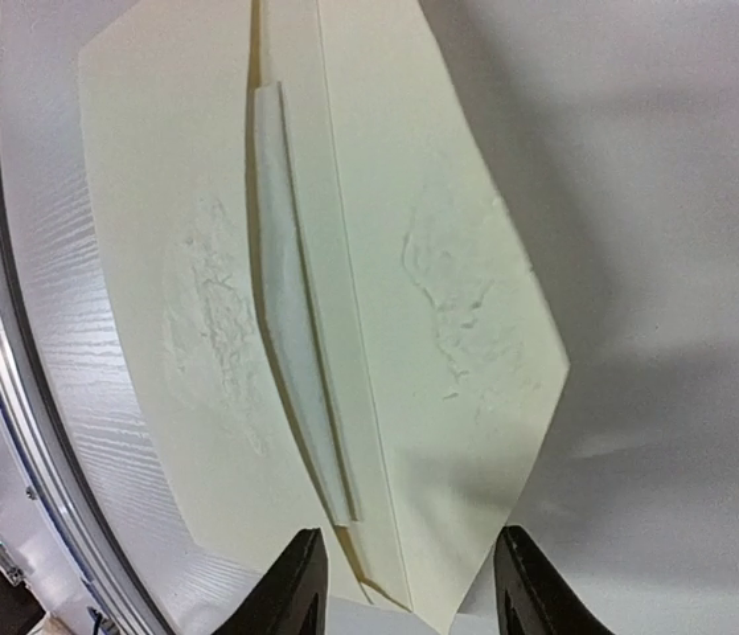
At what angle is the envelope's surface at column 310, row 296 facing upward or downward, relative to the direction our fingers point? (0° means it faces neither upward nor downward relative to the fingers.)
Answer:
up by 9 degrees
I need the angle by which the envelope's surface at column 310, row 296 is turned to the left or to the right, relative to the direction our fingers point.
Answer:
left by 21 degrees
